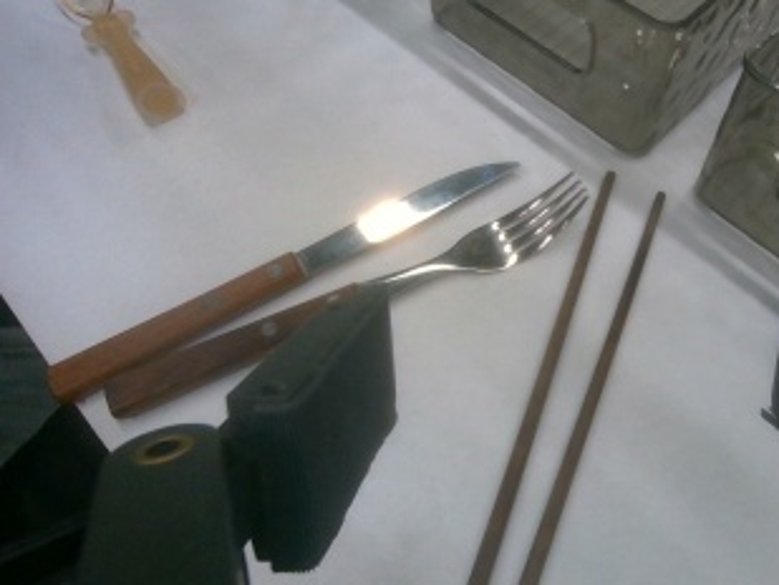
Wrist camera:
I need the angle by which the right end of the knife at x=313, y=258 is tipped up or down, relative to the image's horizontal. 26 deg up
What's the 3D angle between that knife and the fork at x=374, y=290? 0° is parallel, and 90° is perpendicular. 8 deg
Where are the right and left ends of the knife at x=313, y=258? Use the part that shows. x=515, y=159 and x=50, y=387
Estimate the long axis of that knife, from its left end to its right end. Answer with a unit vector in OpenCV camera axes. x=0.87, y=-0.48, z=0.10
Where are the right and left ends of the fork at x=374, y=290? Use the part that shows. x=591, y=206 and x=102, y=395
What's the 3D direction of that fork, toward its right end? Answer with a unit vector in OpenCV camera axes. x=0.93, y=-0.37, z=0.04
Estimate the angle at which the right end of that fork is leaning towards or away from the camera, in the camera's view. 2 deg away
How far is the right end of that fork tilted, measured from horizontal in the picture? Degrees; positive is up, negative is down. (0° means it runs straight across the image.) 21
